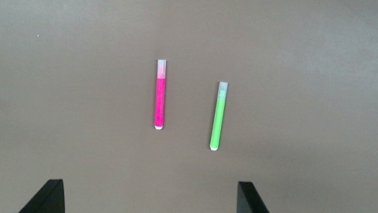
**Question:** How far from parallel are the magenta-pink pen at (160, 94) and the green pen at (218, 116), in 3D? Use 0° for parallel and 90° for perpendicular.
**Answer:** 5 degrees

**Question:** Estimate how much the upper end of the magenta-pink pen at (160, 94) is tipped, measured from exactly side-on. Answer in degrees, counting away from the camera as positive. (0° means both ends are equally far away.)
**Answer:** -7

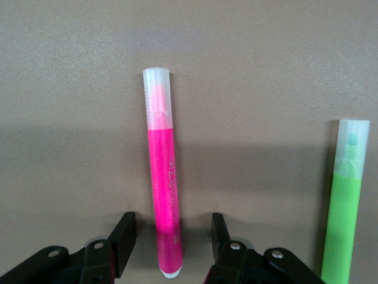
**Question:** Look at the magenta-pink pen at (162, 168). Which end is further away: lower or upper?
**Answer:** the lower end

